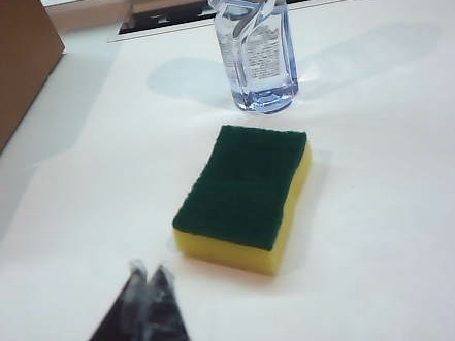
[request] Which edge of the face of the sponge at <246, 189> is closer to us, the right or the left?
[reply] right
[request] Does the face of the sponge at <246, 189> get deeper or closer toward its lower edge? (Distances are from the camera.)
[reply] closer
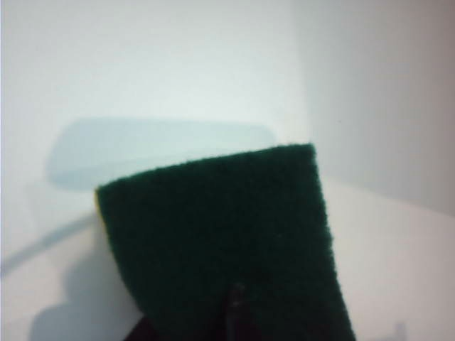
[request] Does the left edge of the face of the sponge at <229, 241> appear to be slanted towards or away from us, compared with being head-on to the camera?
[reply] towards
